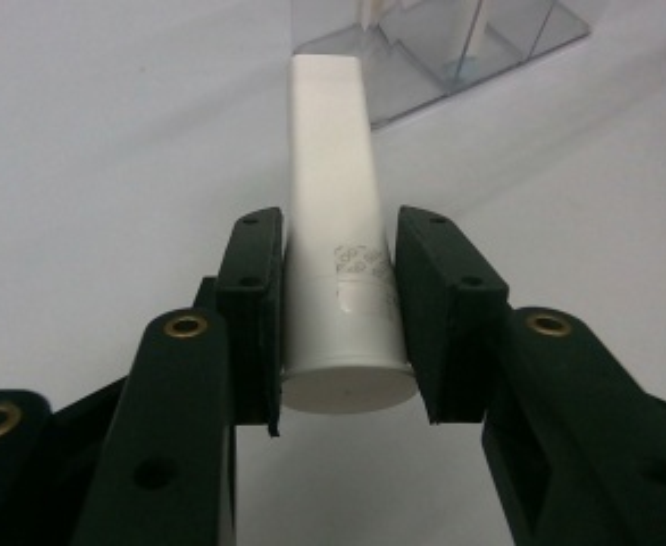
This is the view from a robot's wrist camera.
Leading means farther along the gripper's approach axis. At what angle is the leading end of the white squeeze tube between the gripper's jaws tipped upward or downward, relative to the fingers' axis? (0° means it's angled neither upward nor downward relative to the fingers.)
42 degrees up.
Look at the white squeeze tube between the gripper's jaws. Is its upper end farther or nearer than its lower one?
Farther.
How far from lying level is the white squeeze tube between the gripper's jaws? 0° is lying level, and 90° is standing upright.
1 degree.
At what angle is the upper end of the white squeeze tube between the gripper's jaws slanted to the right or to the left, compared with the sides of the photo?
2 degrees left.
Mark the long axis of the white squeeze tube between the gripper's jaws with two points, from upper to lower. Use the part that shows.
(x=328, y=53) and (x=342, y=413)
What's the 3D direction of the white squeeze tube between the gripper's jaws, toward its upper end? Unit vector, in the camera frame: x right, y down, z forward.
(-0.03, -0.86, 0.51)
